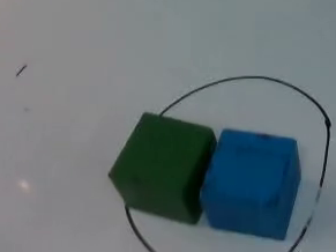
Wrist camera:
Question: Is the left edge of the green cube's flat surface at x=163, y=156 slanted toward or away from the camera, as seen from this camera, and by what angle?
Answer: Away from the camera by 15 degrees

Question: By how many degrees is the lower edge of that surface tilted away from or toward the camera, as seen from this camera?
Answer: Toward the camera by 30 degrees

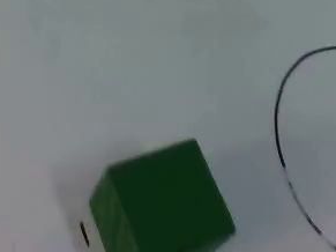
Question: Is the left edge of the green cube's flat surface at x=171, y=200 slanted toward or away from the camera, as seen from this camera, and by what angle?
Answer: Toward the camera by 14 degrees

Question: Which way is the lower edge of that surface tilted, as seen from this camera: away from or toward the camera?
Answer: Toward the camera

